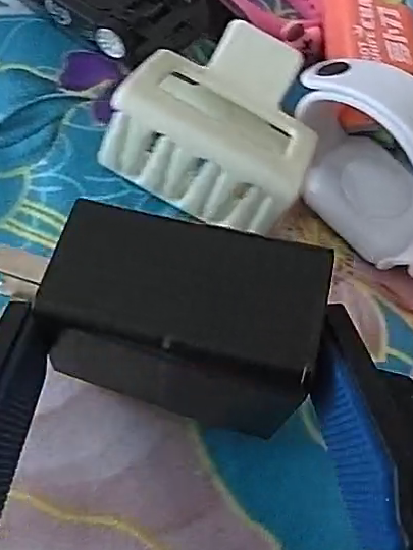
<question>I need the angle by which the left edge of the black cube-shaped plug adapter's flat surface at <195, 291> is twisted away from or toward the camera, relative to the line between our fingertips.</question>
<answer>toward by 2 deg</answer>
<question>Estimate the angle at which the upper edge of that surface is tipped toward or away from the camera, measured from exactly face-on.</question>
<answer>away by 30 deg</answer>
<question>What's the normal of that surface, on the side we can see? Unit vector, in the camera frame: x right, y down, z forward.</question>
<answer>[0.10, -0.52, -0.85]</answer>
